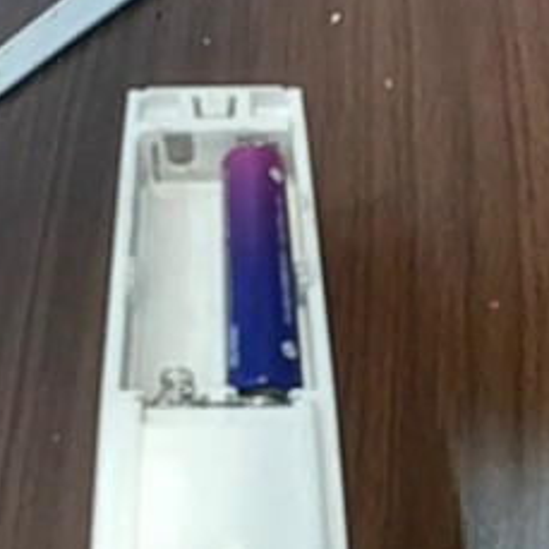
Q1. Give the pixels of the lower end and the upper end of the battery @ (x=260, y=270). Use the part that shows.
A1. (x=262, y=397) and (x=257, y=144)

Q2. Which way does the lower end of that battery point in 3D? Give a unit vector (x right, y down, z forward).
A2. x=0.03, y=0.81, z=-0.59

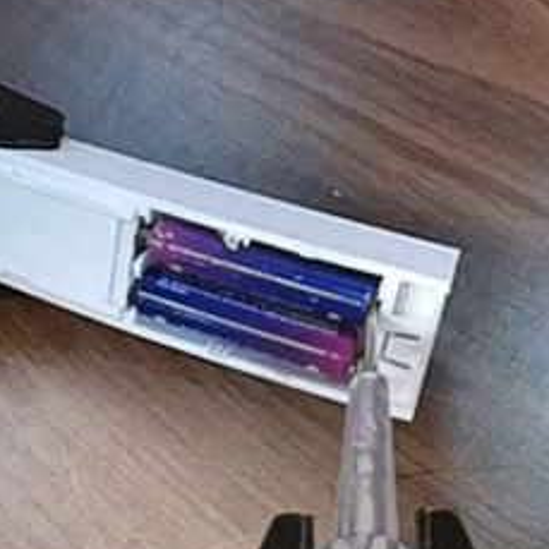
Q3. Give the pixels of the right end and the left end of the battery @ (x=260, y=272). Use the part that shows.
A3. (x=374, y=303) and (x=147, y=239)

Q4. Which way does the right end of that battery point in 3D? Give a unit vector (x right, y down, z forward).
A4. x=0.95, y=0.26, z=-0.17

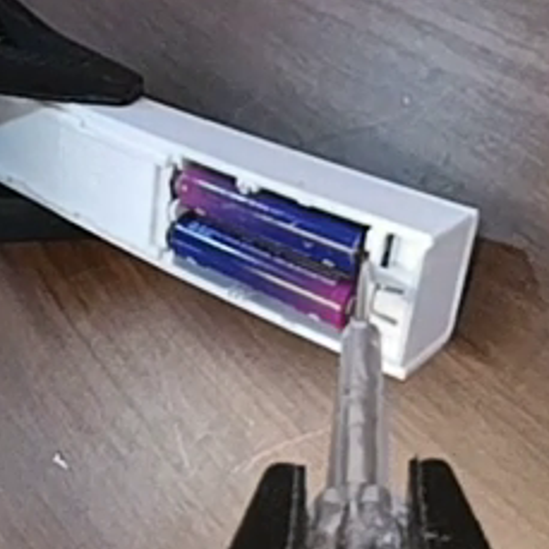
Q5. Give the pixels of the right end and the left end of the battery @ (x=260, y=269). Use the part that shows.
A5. (x=352, y=307) and (x=170, y=228)

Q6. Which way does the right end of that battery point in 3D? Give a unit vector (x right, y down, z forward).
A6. x=0.80, y=0.35, z=-0.48

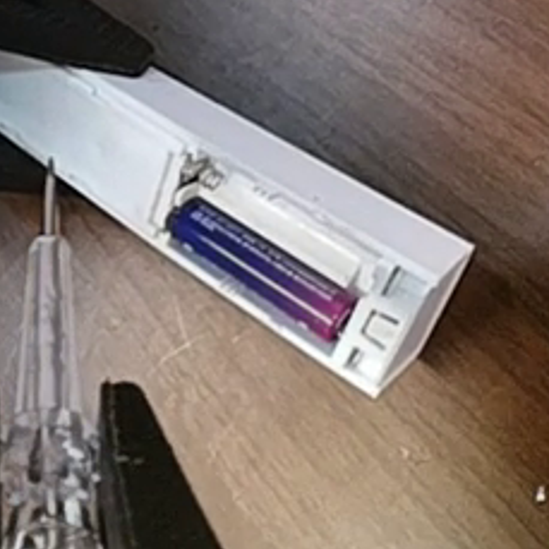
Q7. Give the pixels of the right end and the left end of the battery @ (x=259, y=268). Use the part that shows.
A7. (x=347, y=323) and (x=171, y=212)

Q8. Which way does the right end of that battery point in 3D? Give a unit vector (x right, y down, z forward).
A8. x=0.79, y=0.50, z=-0.35

